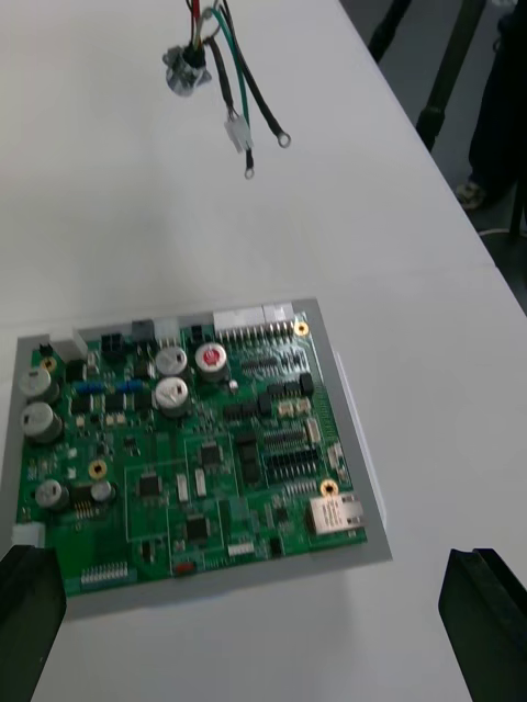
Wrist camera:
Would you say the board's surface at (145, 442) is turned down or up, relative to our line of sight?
Up.
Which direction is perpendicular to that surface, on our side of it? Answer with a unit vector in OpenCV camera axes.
x=0.01, y=-0.47, z=-0.88
